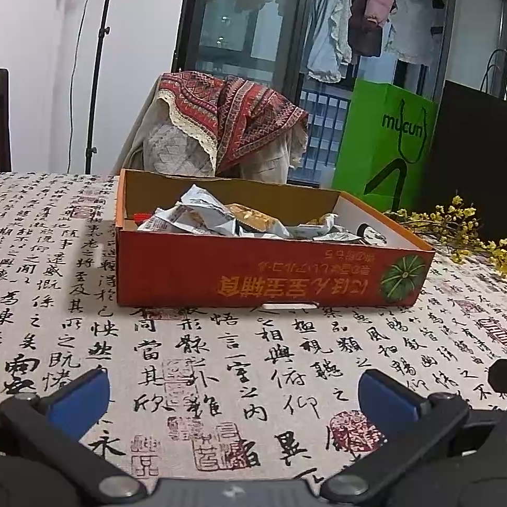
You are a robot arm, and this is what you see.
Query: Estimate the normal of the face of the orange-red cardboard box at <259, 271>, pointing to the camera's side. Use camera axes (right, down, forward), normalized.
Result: [0.28, 0.47, -0.84]
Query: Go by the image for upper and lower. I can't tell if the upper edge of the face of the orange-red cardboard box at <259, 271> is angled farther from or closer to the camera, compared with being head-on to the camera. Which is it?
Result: Closer
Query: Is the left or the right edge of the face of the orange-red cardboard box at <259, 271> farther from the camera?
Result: Right
